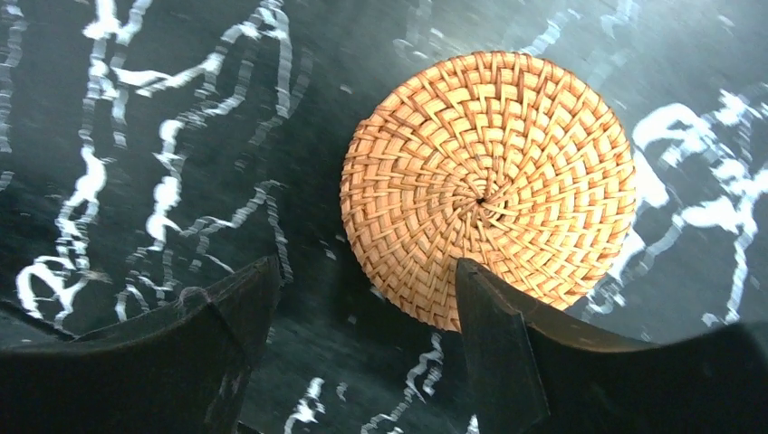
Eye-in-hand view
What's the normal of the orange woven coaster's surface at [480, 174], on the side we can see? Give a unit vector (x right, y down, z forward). x=-0.11, y=0.22, z=-0.97
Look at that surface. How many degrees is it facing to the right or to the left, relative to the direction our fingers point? 9 degrees left.
